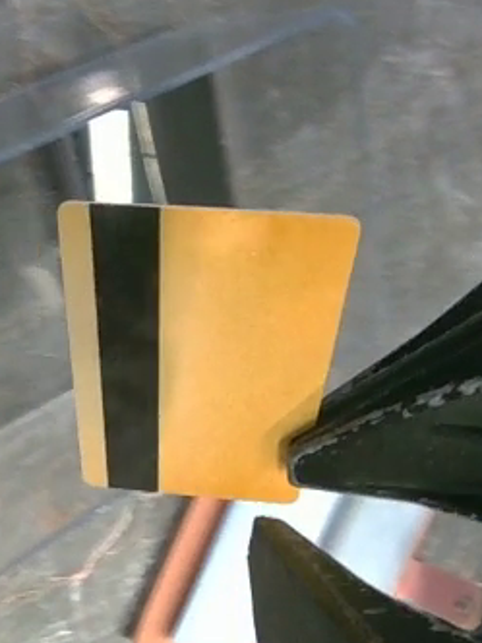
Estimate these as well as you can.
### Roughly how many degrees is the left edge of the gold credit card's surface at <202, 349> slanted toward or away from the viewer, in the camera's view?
1° toward the viewer

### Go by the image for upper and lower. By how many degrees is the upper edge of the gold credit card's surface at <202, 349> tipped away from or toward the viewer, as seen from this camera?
39° toward the viewer

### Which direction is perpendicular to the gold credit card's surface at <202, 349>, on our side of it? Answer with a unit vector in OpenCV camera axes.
x=0.05, y=0.60, z=-0.80

